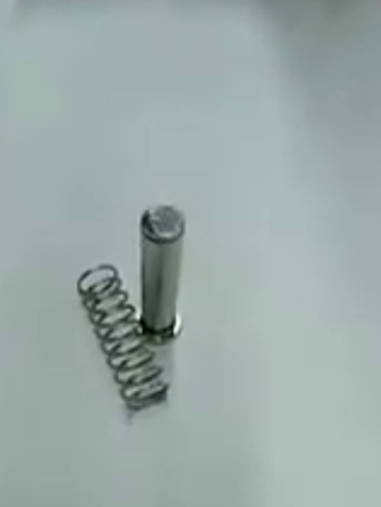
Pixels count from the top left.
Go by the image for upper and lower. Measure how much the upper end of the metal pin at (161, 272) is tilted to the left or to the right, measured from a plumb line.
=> To the left by 1 deg
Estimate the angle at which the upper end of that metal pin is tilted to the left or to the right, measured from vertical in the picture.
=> To the right by 2 deg
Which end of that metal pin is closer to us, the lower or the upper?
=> The upper end
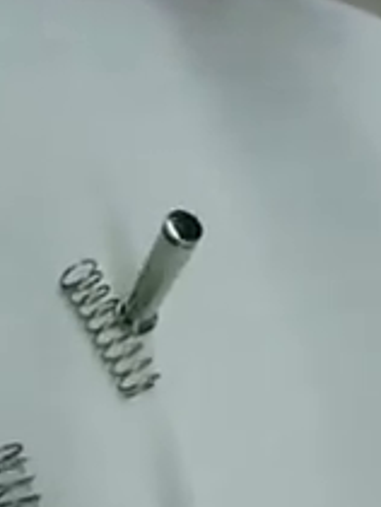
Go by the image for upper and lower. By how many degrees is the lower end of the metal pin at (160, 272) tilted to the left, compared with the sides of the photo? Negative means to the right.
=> 27
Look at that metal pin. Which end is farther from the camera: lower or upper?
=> The lower end
